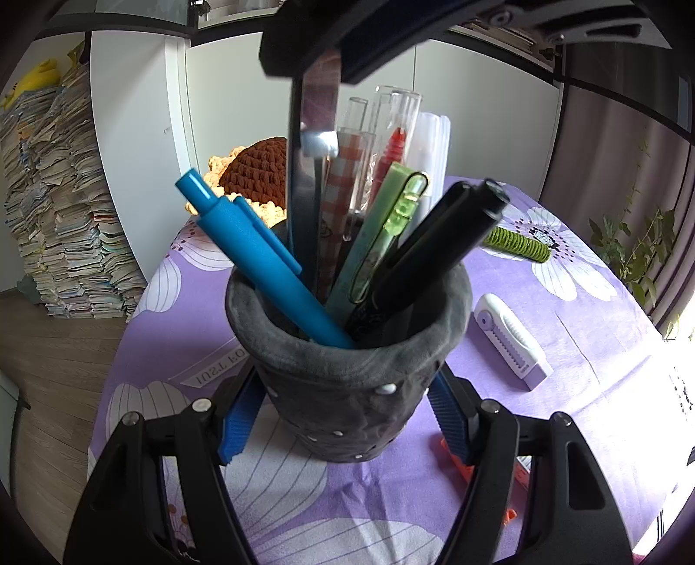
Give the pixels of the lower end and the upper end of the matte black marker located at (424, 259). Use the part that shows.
(348, 333) and (496, 182)

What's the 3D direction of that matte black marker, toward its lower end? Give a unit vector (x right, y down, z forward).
x=-0.41, y=0.54, z=0.74

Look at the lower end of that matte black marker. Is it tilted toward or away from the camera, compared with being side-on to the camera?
Away

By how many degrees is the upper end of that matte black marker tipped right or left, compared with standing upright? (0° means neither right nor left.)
Right by 25 deg

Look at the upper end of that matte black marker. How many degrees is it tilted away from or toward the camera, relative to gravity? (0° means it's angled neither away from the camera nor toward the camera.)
Toward by 5 deg

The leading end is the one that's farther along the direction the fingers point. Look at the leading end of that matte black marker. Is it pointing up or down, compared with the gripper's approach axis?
Down

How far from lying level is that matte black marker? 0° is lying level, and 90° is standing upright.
64 deg

